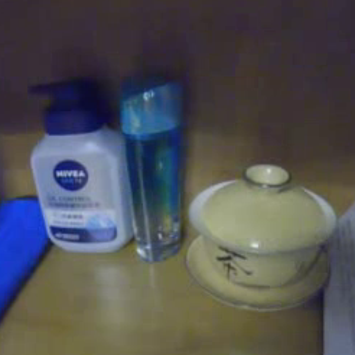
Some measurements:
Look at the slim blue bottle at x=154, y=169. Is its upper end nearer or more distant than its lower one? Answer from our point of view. Nearer
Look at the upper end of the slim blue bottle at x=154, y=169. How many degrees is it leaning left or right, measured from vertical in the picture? 2° left
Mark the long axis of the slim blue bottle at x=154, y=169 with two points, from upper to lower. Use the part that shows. x=152, y=78 and x=159, y=261
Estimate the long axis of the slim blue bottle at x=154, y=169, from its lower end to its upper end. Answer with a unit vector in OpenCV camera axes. [-0.02, -0.91, -0.42]
